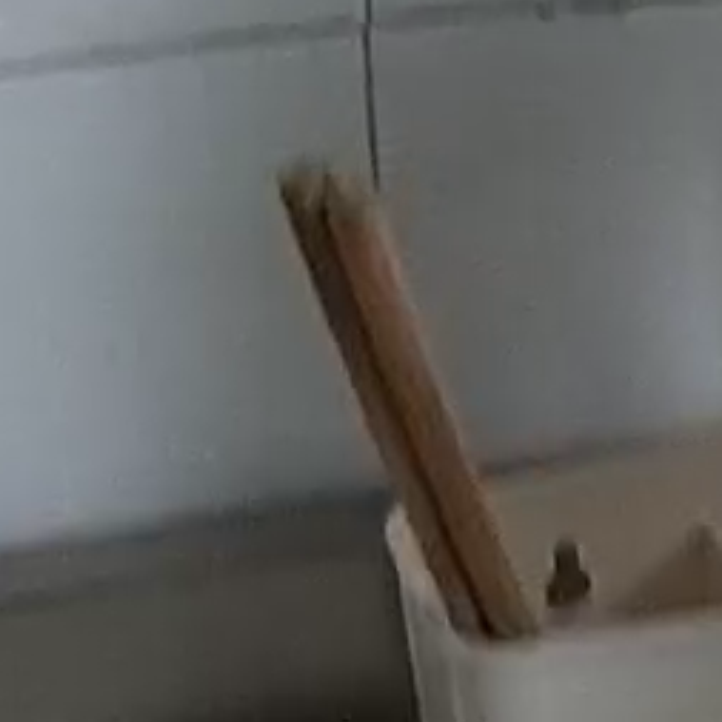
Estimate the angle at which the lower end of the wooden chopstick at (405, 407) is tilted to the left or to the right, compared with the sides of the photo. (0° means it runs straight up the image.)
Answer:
22° to the right
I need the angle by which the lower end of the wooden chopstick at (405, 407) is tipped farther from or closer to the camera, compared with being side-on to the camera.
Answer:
45° farther from the camera
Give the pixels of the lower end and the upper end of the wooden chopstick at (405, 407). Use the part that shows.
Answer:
(507, 650) and (312, 161)
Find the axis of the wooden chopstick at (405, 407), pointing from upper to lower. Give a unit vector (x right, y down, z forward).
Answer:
(0.29, 0.69, 0.66)
